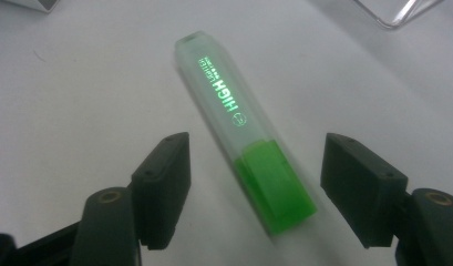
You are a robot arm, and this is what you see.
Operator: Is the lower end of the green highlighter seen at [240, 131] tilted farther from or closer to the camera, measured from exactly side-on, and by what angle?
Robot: 23 deg closer
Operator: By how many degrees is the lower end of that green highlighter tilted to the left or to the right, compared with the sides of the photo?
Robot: 29 deg right
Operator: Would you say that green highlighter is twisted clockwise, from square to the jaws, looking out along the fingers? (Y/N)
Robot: N
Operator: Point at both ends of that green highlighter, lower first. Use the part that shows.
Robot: [293, 227] and [188, 34]
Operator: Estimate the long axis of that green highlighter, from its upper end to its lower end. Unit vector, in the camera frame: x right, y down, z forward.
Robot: [0.43, 0.83, -0.35]
